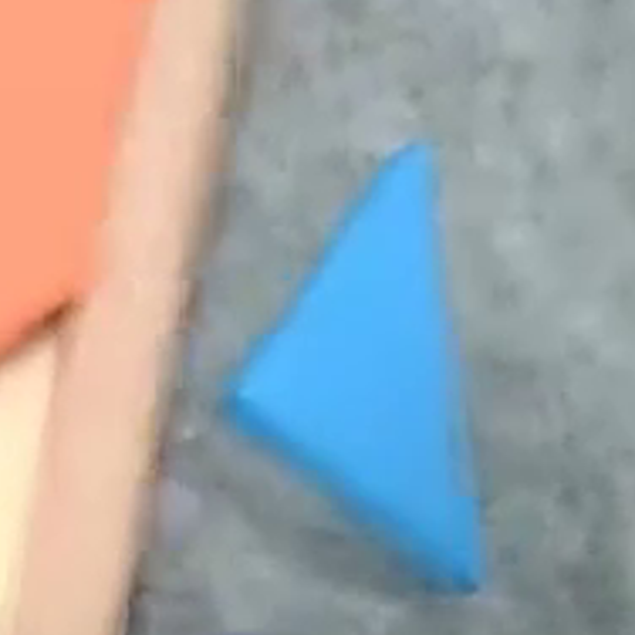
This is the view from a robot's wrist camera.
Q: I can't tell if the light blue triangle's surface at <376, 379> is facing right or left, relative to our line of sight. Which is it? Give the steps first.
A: Normal (right, down, forward): x=0.33, y=-0.25, z=-0.91
Result: Right
